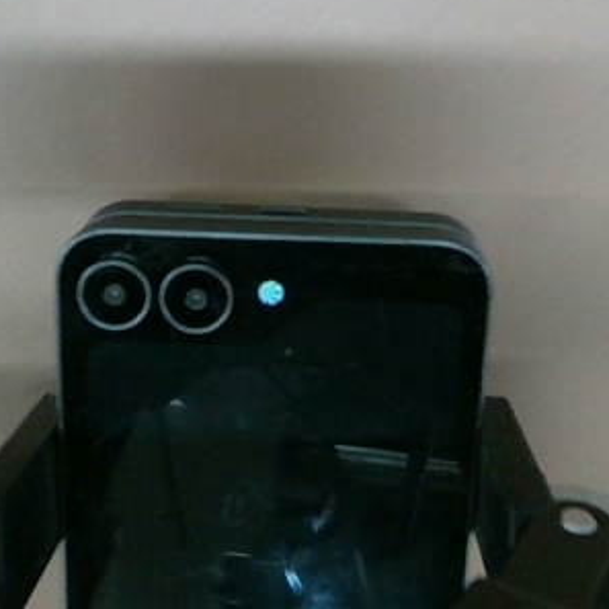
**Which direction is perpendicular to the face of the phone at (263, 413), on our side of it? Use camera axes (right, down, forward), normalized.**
[-0.01, 0.35, -0.94]

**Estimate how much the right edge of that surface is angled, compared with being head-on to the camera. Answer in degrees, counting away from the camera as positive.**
-4

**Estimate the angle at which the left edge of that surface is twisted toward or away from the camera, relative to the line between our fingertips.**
1° toward

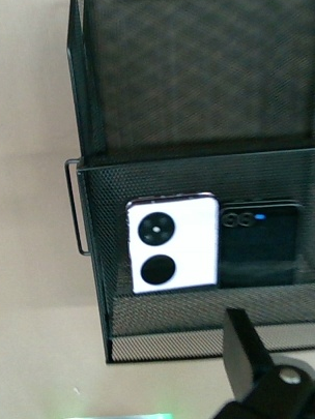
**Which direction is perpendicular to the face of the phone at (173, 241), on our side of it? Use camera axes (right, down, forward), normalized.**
[0.10, 0.41, -0.90]

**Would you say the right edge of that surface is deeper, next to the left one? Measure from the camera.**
yes

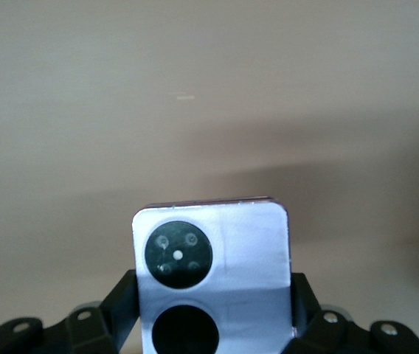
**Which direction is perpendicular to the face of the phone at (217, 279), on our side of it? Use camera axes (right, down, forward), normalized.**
[-0.05, 0.02, -1.00]

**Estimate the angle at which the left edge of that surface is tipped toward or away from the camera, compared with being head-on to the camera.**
1° away

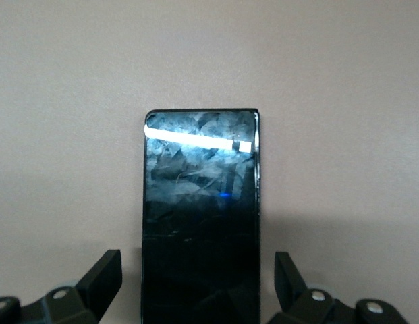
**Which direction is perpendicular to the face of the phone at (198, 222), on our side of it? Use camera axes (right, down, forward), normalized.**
[-0.05, -0.08, -1.00]

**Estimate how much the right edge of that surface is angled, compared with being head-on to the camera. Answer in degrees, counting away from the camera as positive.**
-5

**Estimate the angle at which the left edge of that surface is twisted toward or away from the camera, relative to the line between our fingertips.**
2° away

